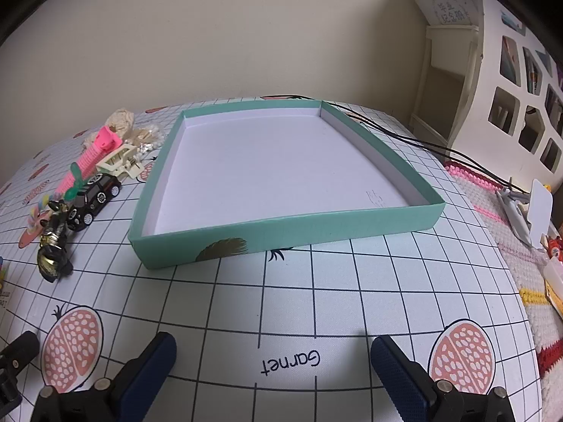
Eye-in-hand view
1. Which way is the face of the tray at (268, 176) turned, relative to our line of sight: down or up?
up
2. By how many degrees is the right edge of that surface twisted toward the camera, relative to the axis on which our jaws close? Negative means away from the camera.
0
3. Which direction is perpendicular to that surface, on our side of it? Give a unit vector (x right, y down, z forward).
x=0.03, y=-0.76, z=-0.64
